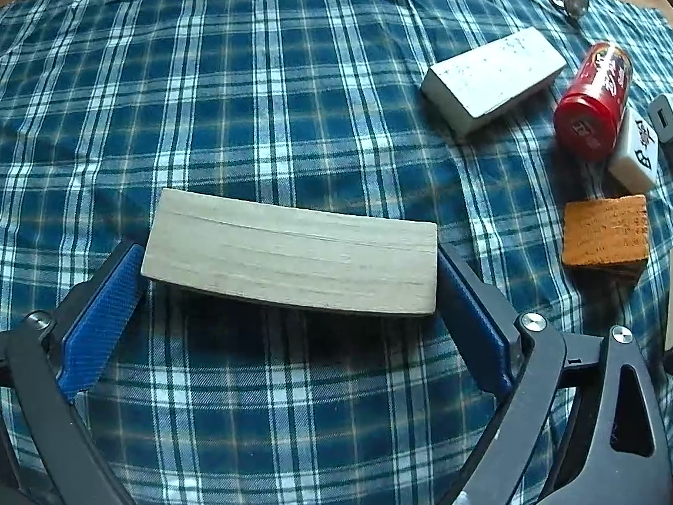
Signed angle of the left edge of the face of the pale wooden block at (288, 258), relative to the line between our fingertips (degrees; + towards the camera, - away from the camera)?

-1

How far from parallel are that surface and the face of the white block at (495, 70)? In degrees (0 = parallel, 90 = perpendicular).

3°.

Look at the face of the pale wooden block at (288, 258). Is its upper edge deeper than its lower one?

Yes.

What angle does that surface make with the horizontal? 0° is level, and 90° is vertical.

2°.

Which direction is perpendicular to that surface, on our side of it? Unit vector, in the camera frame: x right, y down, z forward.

(0.13, -0.18, -0.98)

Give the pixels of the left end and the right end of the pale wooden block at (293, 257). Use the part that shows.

(147, 233) and (440, 268)

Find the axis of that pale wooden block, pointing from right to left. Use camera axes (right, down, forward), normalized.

(-0.99, -0.11, -0.11)

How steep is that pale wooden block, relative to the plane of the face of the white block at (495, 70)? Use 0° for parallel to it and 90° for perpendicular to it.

0°.

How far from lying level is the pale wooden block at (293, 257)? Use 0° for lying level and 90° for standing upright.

0°.

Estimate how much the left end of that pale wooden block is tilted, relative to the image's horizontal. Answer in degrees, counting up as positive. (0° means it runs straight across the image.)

7

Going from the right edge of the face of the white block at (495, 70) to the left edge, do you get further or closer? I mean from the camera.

Closer.

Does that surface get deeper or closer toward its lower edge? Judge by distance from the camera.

Closer.

